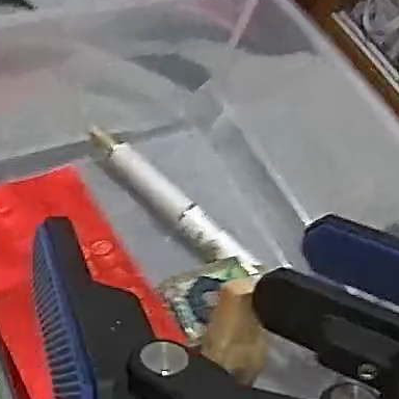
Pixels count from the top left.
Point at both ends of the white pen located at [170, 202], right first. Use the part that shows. [251, 275] and [89, 130]
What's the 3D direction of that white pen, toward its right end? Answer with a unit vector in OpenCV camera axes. (0.75, 0.65, -0.11)
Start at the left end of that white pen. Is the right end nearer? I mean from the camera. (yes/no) Yes
